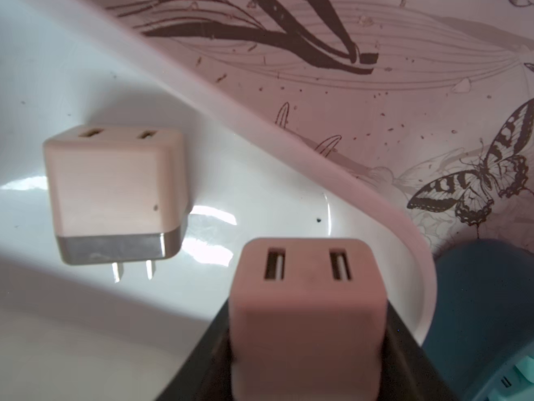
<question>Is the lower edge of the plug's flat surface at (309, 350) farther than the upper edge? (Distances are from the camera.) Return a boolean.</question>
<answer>True</answer>
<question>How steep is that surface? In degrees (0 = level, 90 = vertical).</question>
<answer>11°</answer>
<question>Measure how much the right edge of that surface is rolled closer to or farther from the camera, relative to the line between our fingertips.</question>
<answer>Farther by 3°</answer>
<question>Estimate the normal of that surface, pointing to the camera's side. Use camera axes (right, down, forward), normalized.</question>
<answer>(-0.09, 0.38, -0.92)</answer>
